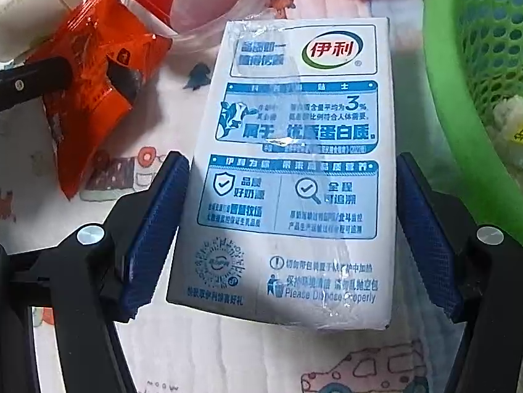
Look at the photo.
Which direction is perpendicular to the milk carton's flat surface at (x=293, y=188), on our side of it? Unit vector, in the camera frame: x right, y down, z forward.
(-0.22, -0.29, -0.93)

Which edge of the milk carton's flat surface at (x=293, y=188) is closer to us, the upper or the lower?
The lower edge

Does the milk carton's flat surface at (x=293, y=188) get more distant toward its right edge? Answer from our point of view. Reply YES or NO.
NO

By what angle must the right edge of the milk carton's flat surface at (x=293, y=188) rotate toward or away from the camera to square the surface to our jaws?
Turn it 9 degrees away from the camera

